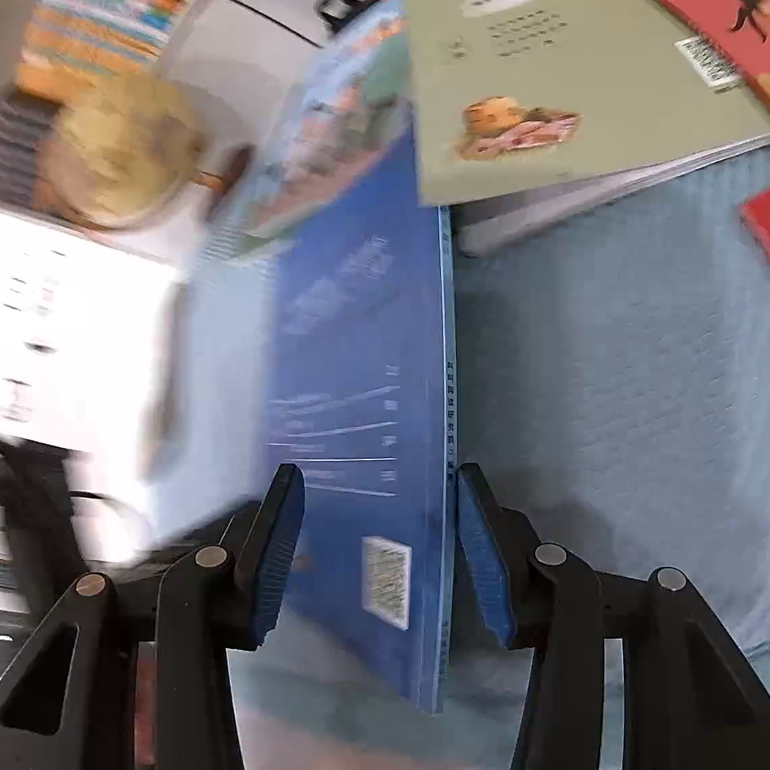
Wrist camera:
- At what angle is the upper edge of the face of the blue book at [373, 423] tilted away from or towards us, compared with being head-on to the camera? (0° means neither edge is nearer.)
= away from us by 9 degrees
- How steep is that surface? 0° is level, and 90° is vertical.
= 7 degrees
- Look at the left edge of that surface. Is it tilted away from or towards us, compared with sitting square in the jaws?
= away from us
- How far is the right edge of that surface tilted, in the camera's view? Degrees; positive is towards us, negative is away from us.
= 55
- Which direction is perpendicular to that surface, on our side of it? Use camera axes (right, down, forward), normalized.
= [-0.80, -0.14, -0.59]
